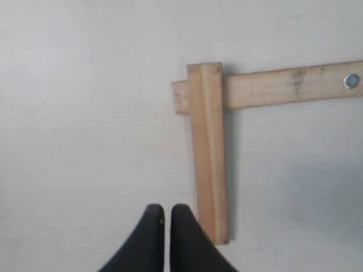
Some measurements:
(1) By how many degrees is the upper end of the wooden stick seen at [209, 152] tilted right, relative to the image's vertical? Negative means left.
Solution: -4
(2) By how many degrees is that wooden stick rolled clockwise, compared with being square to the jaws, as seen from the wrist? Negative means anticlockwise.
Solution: -6
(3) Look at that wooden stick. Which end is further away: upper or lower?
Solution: Lower
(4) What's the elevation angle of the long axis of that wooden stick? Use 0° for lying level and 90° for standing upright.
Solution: 4 degrees
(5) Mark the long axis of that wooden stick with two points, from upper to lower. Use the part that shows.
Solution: [203, 64] and [215, 244]
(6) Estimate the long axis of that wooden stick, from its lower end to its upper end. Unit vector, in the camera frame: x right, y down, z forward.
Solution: [-0.09, -0.95, -0.29]
